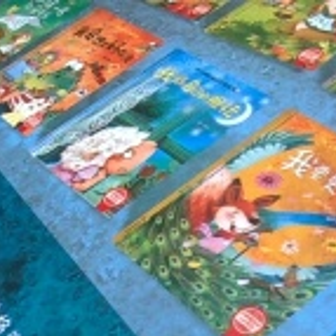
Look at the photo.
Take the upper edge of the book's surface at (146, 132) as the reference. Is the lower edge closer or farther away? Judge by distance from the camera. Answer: Closer.
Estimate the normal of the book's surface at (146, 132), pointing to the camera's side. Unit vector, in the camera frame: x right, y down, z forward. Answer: (-0.27, -0.69, -0.67)
